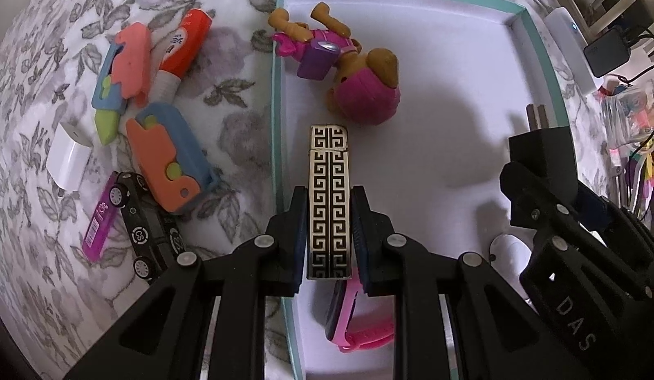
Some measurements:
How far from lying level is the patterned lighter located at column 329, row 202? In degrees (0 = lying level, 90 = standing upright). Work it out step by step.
Ends: lower column 331, row 279; upper column 327, row 125
Axis, upper to lower (right, down, forward): (0.02, 0.97, -0.25)
Up: (0.06, -0.03, -1.00)
Result: 13°
